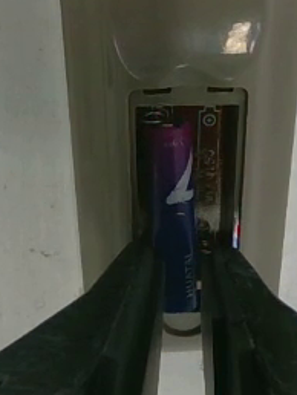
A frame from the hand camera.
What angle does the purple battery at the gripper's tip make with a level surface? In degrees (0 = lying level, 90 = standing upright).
4 degrees.
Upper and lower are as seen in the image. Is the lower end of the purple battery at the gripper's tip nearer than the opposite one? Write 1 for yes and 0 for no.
0
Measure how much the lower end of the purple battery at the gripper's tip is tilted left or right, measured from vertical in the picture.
3 degrees right.
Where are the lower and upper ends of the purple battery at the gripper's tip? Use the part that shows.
x=181, y=312 and x=170, y=125
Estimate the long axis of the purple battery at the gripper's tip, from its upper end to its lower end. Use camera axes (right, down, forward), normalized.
x=0.07, y=0.89, z=0.45
